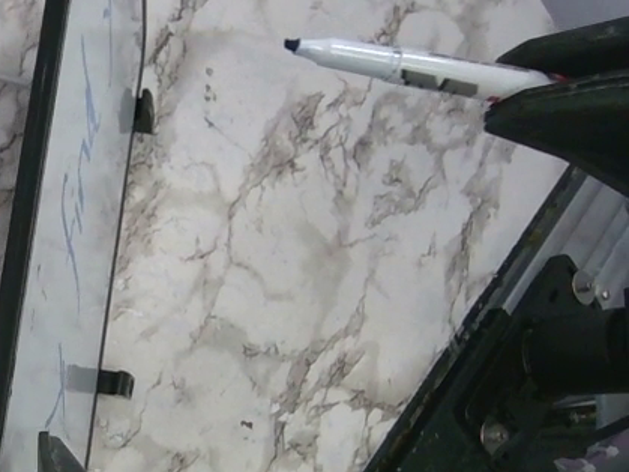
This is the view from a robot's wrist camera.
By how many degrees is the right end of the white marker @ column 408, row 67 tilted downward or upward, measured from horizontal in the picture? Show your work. Ends: right column 552, row 93; left column 284, row 43
Result: 10 degrees down
